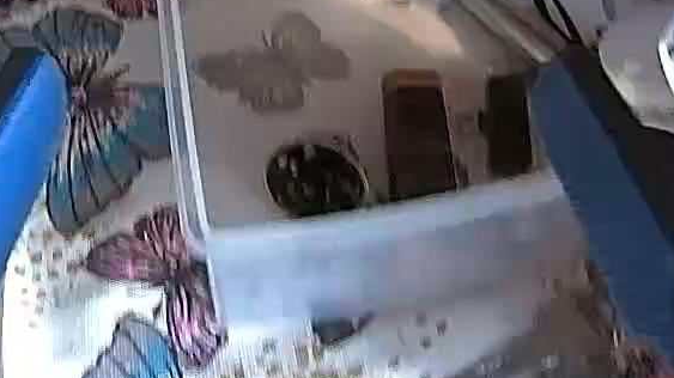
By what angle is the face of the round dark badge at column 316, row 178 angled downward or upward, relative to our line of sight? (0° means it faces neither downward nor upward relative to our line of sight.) Upward by 32°
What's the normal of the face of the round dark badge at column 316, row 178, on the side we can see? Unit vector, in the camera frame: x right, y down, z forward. [0.11, -0.52, -0.85]
